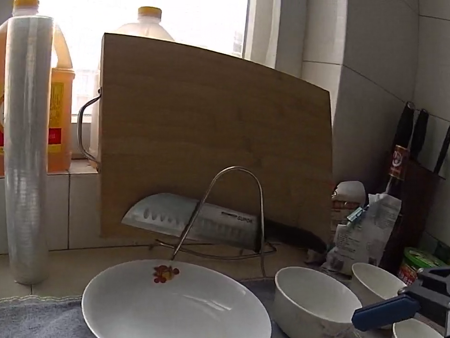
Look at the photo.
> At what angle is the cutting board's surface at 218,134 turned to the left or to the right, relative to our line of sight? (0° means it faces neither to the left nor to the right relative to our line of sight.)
Right by 31 degrees
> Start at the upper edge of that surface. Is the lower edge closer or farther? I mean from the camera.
Closer
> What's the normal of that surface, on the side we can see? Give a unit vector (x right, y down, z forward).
(0.52, -0.09, -0.85)
